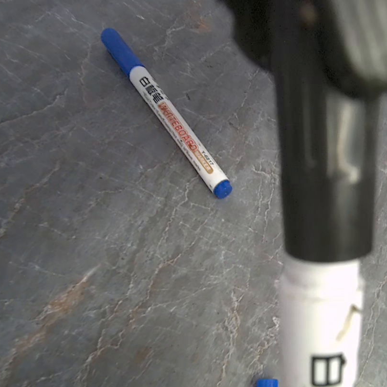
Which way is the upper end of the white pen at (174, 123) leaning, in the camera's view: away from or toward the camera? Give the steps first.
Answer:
Ends: upper (105, 28); lower (227, 195)
Axis, lower to upper (right, down, forward): [-0.54, -0.72, 0.43]
Result: Away.
